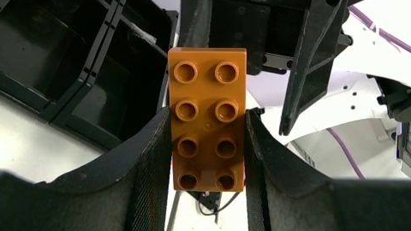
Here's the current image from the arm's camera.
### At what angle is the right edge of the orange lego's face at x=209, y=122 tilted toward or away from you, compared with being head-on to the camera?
Toward me by 4°

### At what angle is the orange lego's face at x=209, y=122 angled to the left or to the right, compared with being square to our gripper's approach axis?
To the left by 1°

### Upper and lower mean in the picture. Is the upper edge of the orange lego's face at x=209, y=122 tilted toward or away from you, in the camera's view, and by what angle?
Toward me by 19°

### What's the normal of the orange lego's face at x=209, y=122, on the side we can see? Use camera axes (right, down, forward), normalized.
(-0.07, 0.30, -0.95)

